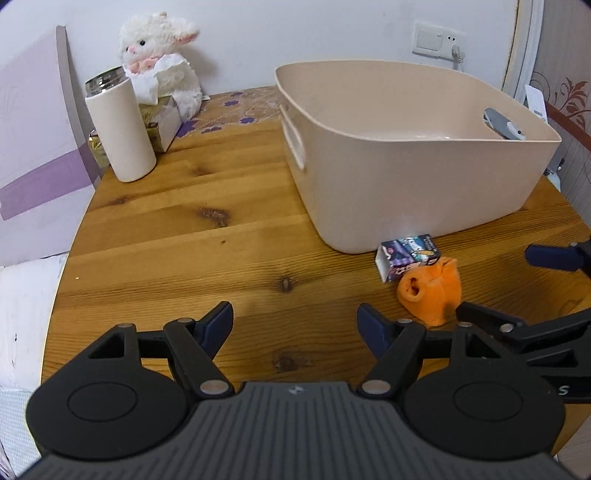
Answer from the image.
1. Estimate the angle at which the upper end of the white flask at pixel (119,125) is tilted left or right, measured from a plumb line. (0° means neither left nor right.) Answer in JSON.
{"direction": "none", "degrees": 0}
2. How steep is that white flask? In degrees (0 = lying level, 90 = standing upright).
89°
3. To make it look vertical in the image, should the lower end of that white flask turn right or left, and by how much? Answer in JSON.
{"turn": "left", "degrees": 20}
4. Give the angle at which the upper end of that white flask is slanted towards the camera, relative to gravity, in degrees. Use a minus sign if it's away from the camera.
1
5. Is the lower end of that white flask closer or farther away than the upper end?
farther away
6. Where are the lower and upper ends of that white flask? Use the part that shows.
(140,177) and (102,73)
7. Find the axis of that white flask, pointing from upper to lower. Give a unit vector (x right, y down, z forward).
x=0.02, y=0.64, z=0.77
